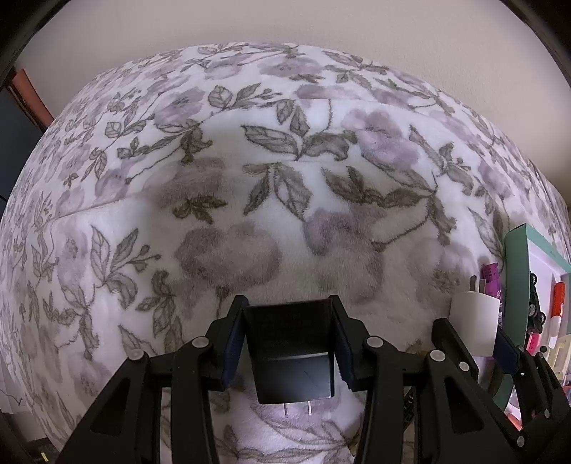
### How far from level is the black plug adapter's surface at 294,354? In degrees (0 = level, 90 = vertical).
9°

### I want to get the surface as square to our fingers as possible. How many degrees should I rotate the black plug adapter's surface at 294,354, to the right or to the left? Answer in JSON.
{"turn": "right", "degrees": 3}

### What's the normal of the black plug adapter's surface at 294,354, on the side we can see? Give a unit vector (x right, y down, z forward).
x=-0.03, y=-0.20, z=-0.98

